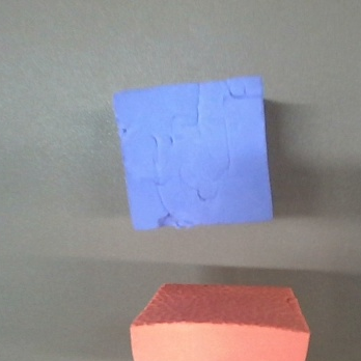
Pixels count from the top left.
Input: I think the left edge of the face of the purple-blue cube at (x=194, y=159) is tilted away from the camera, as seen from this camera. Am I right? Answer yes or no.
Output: Yes.
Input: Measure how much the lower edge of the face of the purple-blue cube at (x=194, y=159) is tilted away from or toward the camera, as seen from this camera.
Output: Away by 2 degrees.
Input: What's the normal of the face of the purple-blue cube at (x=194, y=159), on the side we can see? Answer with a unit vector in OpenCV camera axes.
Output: x=-0.17, y=0.08, z=-0.98
